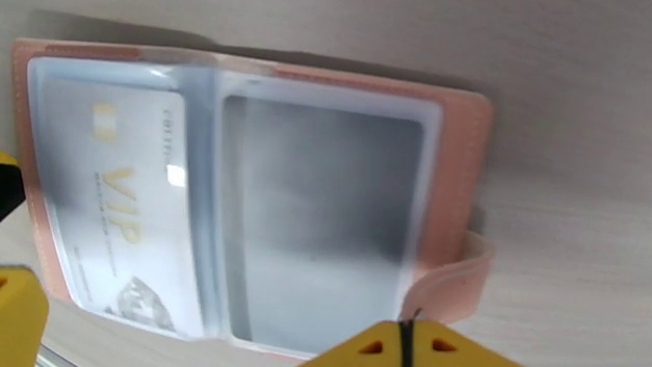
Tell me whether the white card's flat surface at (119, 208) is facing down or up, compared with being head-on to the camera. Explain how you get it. Normal (right, down, forward): x=-0.12, y=0.40, z=-0.91
Result: Down.
